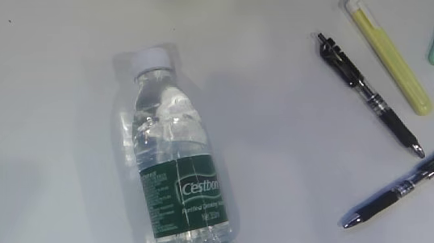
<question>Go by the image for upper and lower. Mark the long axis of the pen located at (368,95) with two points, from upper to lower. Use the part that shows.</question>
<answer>(316,36) and (424,156)</answer>
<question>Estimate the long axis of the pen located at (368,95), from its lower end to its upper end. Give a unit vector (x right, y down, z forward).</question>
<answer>(-0.66, -0.75, 0.06)</answer>
